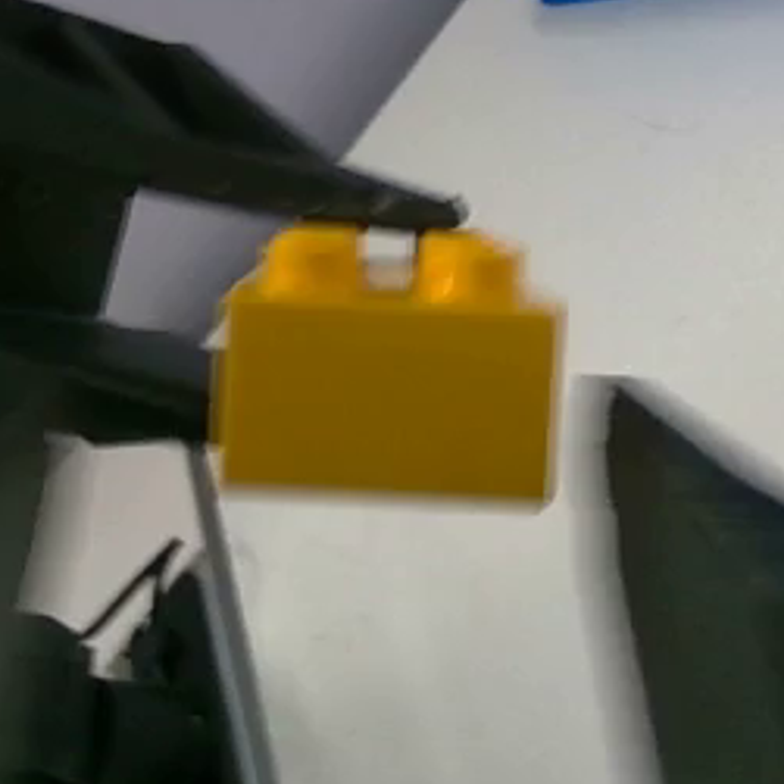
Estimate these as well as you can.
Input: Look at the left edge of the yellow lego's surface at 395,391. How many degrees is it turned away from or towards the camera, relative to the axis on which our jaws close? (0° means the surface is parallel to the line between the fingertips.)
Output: 2 degrees away
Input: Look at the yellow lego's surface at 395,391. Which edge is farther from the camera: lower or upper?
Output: lower
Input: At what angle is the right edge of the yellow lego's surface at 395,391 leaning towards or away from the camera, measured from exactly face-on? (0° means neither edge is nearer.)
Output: 2 degrees towards
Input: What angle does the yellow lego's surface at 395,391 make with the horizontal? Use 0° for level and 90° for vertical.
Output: 57 degrees
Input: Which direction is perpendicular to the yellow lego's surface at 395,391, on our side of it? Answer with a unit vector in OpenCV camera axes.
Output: x=-0.03, y=0.21, z=-0.98
